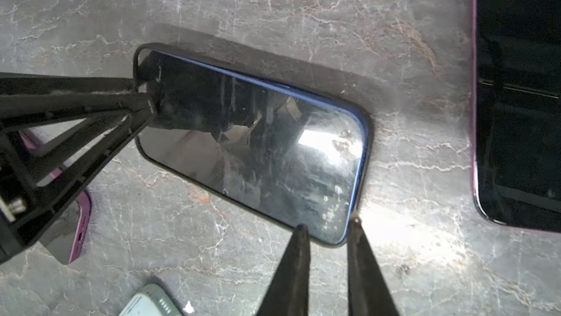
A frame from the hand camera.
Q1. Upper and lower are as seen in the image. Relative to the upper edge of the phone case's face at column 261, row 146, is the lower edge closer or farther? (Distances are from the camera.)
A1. farther

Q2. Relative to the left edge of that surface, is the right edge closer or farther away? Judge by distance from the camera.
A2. closer

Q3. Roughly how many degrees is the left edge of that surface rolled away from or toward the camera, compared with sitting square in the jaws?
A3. 21 degrees away from the camera

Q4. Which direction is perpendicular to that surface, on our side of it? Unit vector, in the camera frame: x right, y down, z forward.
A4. x=-0.48, y=0.38, z=-0.79

